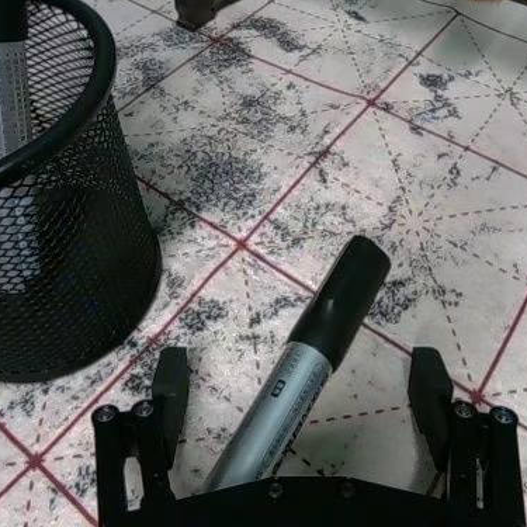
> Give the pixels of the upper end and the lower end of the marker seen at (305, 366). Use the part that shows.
(377, 244) and (225, 502)
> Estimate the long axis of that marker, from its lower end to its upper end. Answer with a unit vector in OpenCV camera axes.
[0.53, -0.74, 0.42]
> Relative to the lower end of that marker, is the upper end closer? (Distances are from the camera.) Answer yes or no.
No.
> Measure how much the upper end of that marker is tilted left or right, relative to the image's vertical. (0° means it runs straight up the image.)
30 degrees right.
